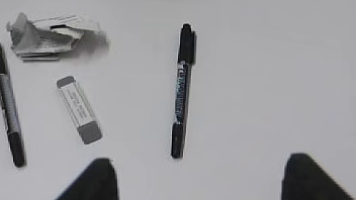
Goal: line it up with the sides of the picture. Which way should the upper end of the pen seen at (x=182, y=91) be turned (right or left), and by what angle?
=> Turn it 6° left.
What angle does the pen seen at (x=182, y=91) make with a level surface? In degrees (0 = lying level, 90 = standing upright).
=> 0°.
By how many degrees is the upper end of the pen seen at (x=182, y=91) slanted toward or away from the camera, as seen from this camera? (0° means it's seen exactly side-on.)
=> 38° away from the camera.
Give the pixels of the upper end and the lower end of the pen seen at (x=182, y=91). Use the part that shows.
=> (x=190, y=24) and (x=175, y=159)
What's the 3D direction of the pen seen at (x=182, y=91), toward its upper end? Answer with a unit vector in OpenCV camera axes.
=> x=0.09, y=-0.80, z=0.59
